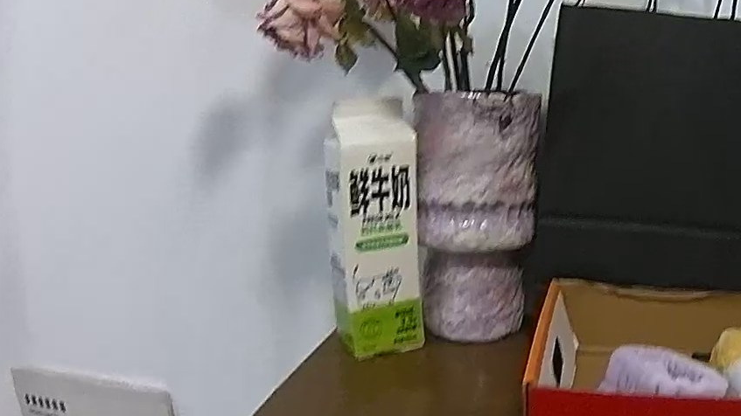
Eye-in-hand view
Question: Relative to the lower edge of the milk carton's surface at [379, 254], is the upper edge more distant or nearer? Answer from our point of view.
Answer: Nearer

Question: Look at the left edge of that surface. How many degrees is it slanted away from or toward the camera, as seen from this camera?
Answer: 17 deg toward the camera

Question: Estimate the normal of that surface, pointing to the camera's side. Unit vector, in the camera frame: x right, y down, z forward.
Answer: (0.28, 0.15, -0.95)

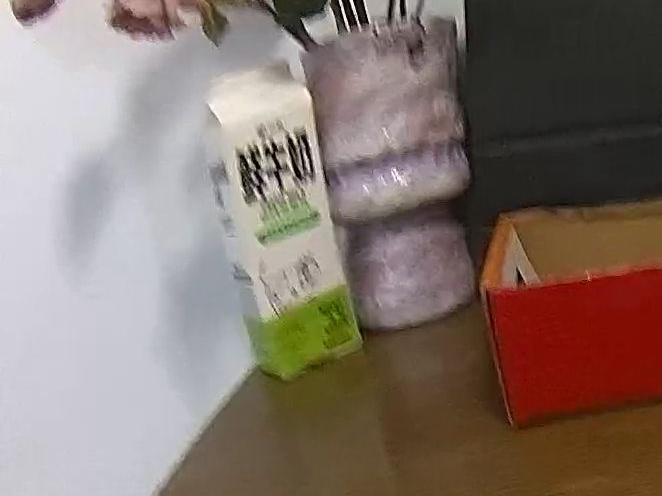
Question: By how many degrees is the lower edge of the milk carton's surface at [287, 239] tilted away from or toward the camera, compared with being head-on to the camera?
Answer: 0 deg

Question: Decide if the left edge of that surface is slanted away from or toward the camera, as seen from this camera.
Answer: Toward the camera

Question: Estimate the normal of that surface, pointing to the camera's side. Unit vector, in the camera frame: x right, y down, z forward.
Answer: (0.35, 0.01, -0.94)

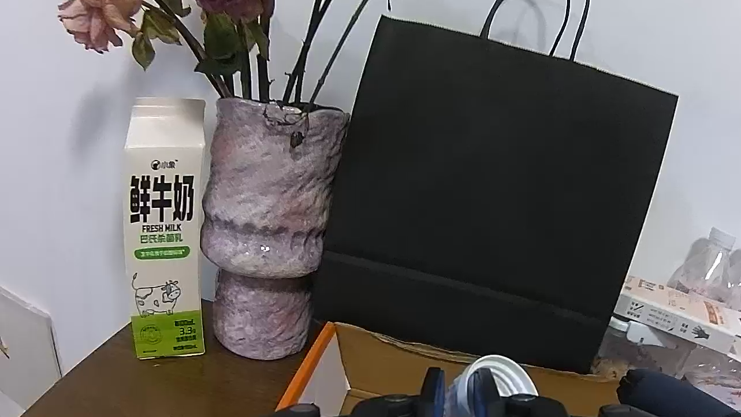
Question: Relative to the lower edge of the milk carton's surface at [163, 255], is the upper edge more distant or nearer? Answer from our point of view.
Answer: Nearer

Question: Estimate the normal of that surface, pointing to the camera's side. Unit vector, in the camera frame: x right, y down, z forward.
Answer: (0.43, 0.26, -0.86)

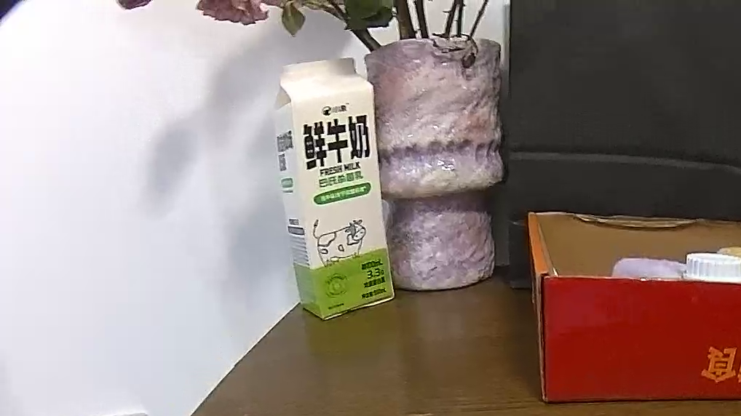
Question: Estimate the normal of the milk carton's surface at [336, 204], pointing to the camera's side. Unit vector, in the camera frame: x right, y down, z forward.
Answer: (0.37, 0.04, -0.93)

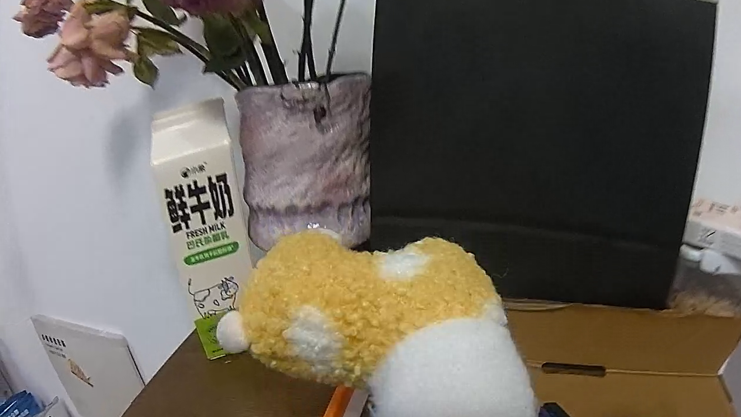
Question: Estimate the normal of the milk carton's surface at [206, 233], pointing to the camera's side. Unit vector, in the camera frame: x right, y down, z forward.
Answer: (0.34, 0.27, -0.90)

